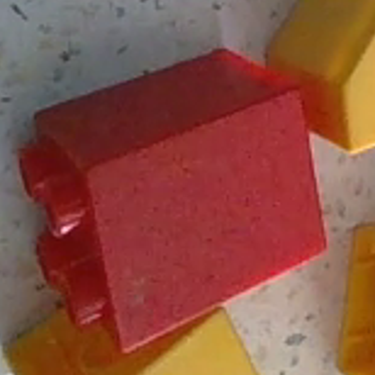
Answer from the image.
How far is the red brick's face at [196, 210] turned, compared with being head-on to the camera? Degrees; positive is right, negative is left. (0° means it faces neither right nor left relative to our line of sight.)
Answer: 24
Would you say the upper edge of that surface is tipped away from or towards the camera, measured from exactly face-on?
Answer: towards the camera
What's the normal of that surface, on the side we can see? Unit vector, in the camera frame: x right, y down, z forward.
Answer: [0.37, 0.30, -0.88]
